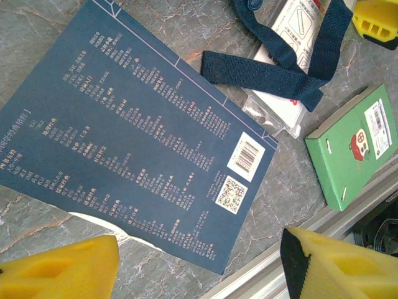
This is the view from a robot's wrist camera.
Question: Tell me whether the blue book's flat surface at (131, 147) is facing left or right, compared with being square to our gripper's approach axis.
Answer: right

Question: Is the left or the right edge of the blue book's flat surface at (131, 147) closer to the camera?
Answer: the left edge

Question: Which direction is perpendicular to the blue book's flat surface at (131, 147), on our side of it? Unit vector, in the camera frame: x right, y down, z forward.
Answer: (0.50, 0.01, -0.86)

